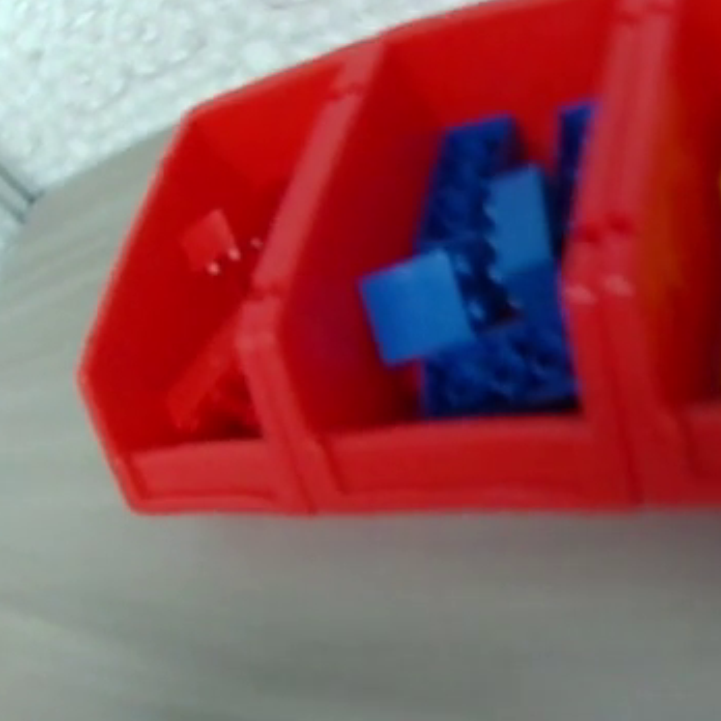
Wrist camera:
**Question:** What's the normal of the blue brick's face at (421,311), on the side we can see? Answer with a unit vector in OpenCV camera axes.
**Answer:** x=-0.50, y=0.19, z=-0.85

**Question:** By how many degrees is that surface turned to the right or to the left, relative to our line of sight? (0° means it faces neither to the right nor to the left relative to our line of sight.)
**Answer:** To the left by 26 degrees.

